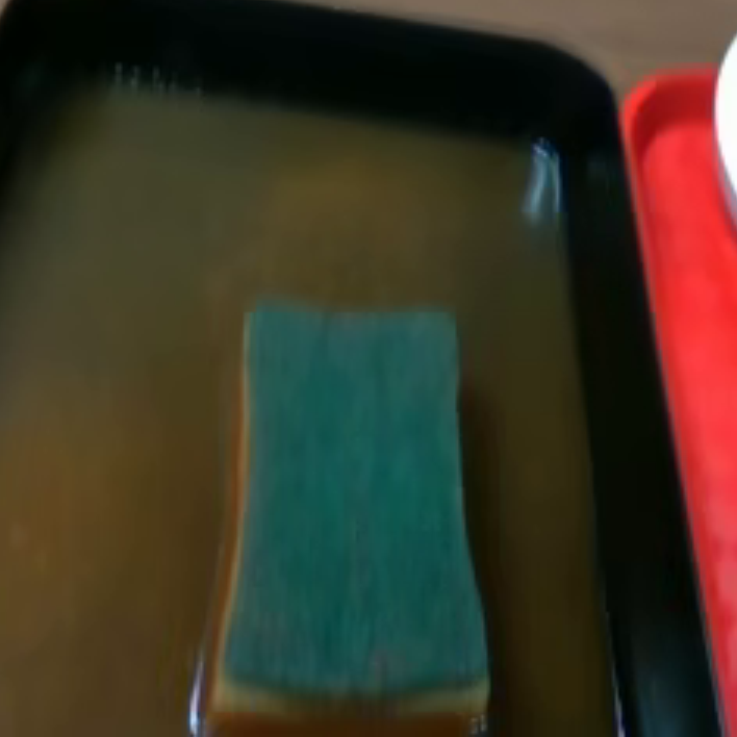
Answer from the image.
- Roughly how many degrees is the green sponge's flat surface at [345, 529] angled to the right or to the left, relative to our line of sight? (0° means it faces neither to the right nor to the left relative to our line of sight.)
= 7 deg right
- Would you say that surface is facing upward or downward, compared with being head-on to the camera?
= up
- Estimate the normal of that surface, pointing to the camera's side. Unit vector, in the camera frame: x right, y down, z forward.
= (0.12, -0.56, -0.82)
